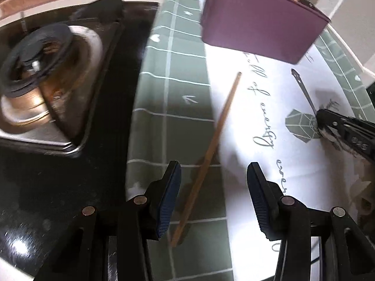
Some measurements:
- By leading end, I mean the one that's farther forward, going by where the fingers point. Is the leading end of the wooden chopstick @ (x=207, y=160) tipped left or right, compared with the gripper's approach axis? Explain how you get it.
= Ends: upper (x=239, y=72); lower (x=172, y=247)
Axis, lower to upper (right, down, forward): [0.38, -0.81, 0.44]
Fingers: [0.12, -0.38, 0.92]
Result: right
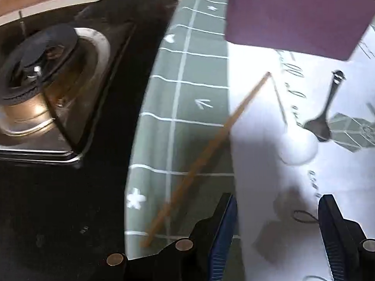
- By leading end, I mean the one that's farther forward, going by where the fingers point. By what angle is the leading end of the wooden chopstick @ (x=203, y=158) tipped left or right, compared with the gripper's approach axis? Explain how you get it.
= Ends: upper (x=270, y=72); lower (x=143, y=246)
Axis, lower to upper (right, down, forward): [0.58, -0.68, 0.45]
Fingers: [0.34, -0.28, 0.90]
Result: 25° right
